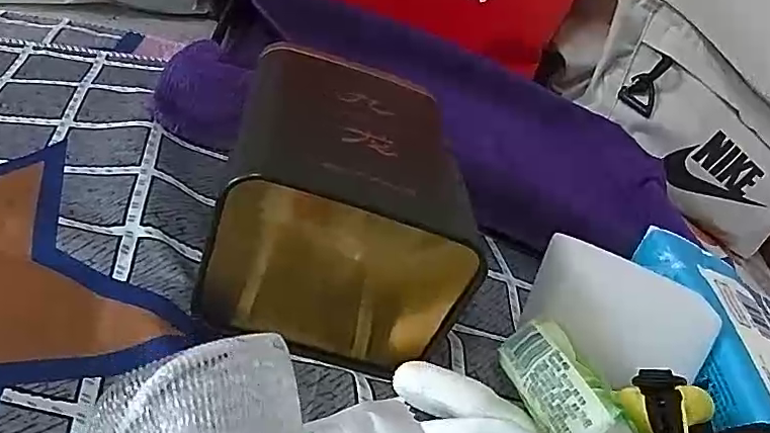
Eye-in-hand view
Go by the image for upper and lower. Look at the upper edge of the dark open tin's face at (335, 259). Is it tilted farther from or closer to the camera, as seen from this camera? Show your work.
Normal (right, down, forward): (0.04, 0.57, -0.82)
Result: closer
